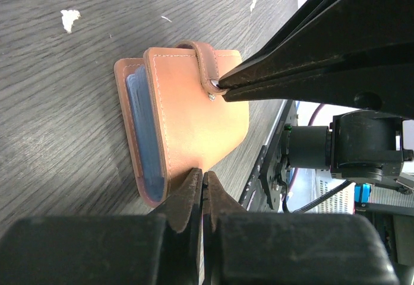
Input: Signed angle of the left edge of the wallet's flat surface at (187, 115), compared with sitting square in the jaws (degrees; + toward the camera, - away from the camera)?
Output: 57
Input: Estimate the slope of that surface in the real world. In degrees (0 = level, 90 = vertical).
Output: 3 degrees
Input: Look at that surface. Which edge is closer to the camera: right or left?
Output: left
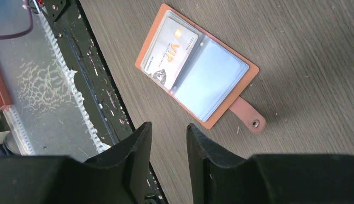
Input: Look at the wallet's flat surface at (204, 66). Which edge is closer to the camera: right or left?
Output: right
